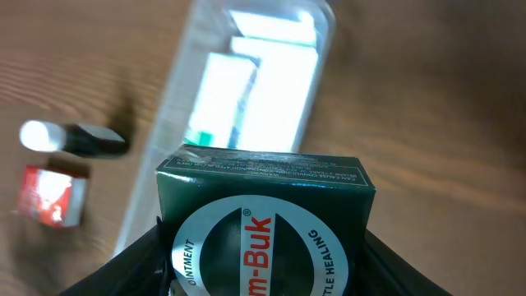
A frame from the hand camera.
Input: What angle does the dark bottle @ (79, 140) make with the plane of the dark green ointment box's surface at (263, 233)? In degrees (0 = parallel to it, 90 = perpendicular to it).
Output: 63 degrees
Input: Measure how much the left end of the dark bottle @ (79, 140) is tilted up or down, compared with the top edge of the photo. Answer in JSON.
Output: {"direction": "up", "degrees": 7}
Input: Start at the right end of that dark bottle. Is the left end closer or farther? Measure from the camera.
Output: Closer
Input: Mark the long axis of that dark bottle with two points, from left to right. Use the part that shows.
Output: (19, 133) and (129, 146)
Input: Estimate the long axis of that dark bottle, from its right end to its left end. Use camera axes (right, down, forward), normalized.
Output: x=-0.38, y=-0.09, z=-0.92
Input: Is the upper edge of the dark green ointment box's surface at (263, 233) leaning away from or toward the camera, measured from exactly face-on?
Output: Toward
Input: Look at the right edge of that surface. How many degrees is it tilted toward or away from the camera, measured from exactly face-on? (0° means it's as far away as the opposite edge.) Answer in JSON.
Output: {"direction": "toward", "degrees": 7}
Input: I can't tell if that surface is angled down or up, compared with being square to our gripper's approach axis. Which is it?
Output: Up
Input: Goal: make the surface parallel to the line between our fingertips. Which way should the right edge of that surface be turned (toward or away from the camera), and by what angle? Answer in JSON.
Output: {"turn": "away", "degrees": 6}
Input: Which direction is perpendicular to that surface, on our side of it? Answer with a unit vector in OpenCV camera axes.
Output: x=-0.10, y=0.27, z=-0.96
